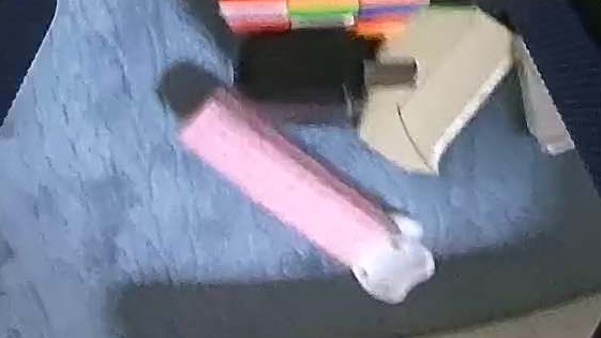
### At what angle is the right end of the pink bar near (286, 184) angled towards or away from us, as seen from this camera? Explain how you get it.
Ends: right (380, 251); left (196, 111)
Axis, left to right (right, down, forward): x=0.74, y=0.61, z=0.29
Result: away by 17 degrees

